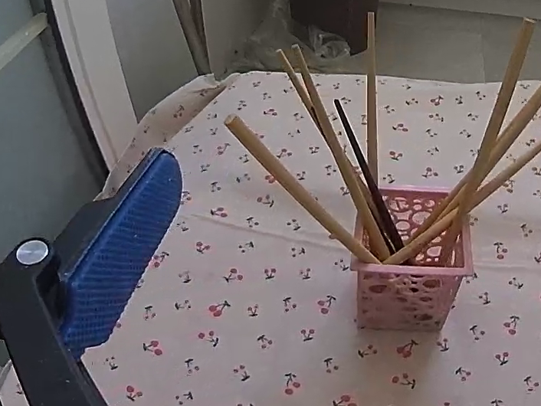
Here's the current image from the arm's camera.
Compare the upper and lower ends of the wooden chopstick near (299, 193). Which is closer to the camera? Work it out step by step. Ends: lower (373, 265); upper (228, 116)
Axis, upper to lower (right, down, forward): [0.60, 0.60, 0.53]
Result: upper
